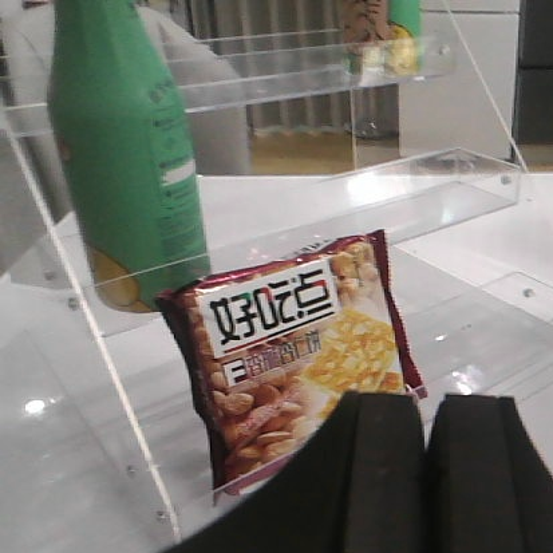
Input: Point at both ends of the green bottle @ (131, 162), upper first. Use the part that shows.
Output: (99, 0) and (160, 308)
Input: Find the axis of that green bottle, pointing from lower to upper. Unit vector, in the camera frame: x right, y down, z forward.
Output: [-0.10, -0.93, -0.36]
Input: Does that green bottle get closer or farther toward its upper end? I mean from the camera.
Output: closer
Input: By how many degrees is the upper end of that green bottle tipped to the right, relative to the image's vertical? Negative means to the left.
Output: -11
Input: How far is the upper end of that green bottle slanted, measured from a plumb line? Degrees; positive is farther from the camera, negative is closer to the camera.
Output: 5
